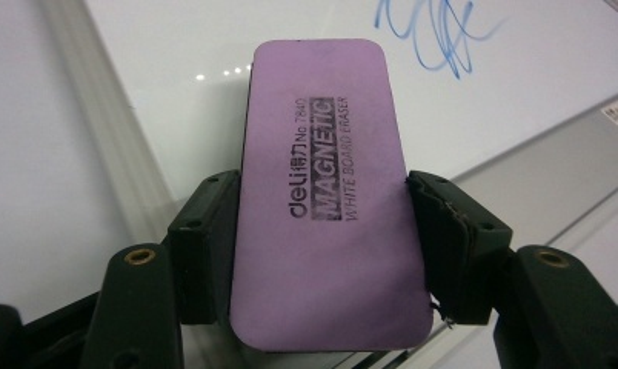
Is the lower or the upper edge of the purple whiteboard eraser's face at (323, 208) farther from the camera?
upper
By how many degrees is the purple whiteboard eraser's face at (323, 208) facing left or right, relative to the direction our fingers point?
0°
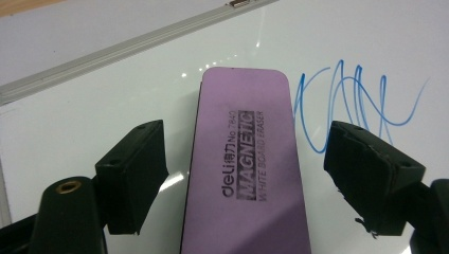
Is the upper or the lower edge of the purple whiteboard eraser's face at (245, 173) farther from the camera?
upper
